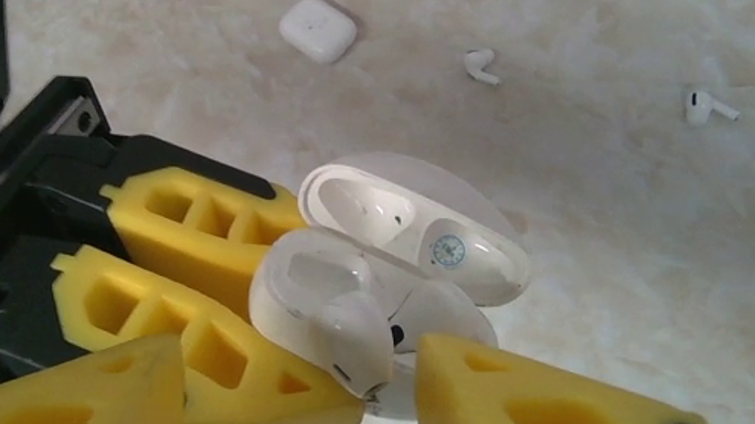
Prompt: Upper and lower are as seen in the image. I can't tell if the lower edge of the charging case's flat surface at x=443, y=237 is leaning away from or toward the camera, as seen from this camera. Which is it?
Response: away from the camera

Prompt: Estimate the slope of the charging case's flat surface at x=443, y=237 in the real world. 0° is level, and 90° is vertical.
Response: 48 degrees

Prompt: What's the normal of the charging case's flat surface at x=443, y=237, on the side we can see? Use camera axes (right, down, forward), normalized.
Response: x=-0.10, y=0.50, z=-0.86

